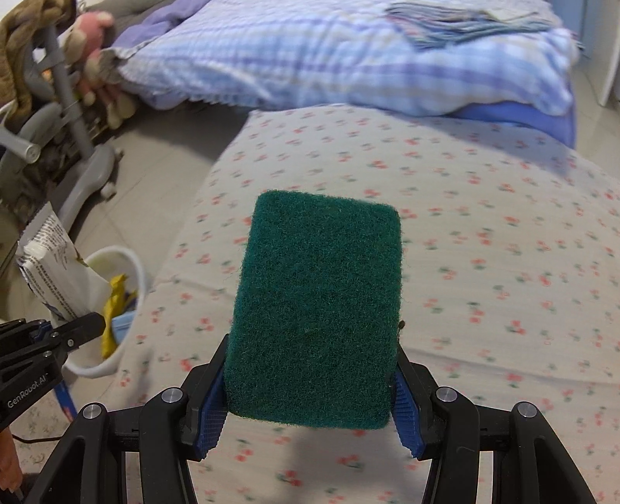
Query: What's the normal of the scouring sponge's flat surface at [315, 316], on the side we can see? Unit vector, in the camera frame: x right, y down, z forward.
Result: [0.02, -0.28, -0.96]
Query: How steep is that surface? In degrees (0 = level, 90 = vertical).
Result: 19 deg
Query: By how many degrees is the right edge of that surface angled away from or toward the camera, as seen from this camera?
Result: 2 deg away from the camera
